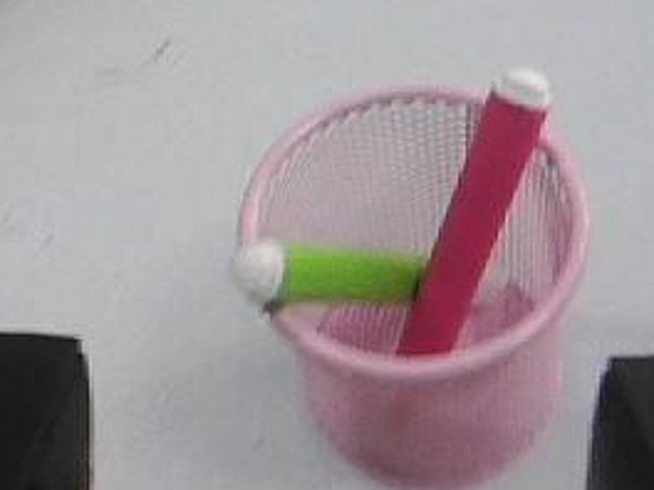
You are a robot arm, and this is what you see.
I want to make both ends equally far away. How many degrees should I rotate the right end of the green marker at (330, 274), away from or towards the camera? turn it 53 degrees towards the camera
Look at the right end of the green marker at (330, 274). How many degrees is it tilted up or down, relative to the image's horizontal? 1 degree down
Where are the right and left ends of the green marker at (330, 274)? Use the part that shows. (427, 276) and (233, 273)
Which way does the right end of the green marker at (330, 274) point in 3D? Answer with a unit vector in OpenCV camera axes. (0.61, 0.03, 0.79)
